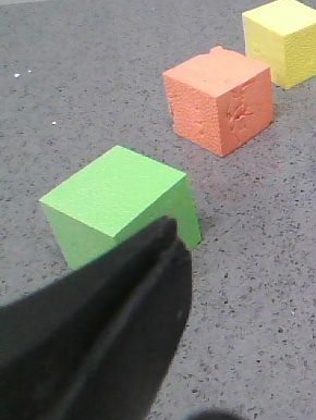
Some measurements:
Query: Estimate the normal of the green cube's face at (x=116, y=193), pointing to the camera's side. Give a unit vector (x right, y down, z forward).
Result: x=-0.20, y=-0.70, z=-0.68
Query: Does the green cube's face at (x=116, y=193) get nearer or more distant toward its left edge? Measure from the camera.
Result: more distant
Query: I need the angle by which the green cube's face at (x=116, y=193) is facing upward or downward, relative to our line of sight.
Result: up by 48°
